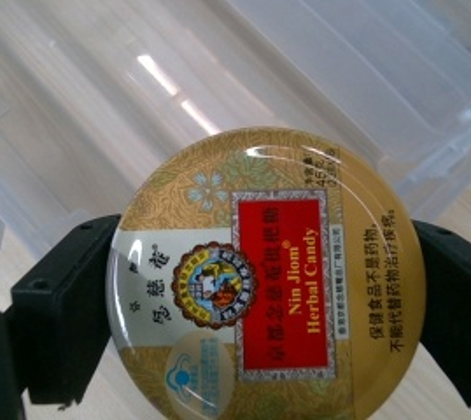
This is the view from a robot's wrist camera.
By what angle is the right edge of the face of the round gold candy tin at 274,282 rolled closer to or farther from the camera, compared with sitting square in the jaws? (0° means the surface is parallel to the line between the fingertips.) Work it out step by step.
Normal (right, down, forward): (0.07, -0.11, -0.99)
Line between the fingertips: (1.00, 0.01, 0.05)
Result: farther by 1°
